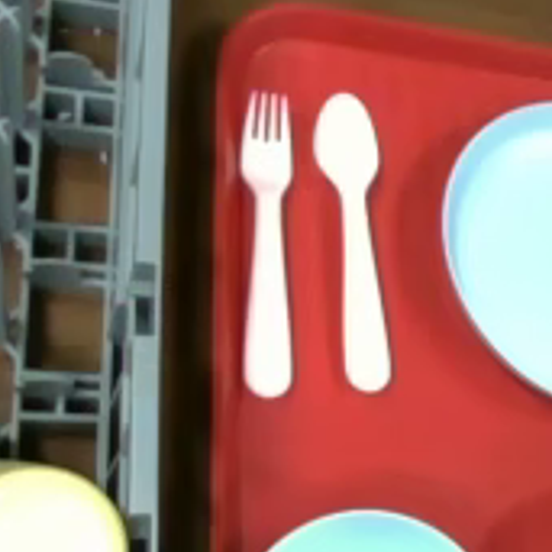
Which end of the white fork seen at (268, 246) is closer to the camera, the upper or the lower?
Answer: The lower end.
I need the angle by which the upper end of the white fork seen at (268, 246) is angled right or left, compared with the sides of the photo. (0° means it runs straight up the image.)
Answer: 1 degree left.
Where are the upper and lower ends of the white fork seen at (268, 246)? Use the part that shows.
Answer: (266, 92) and (270, 395)
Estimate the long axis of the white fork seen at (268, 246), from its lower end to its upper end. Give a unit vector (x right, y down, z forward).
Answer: [-0.01, -0.91, 0.41]
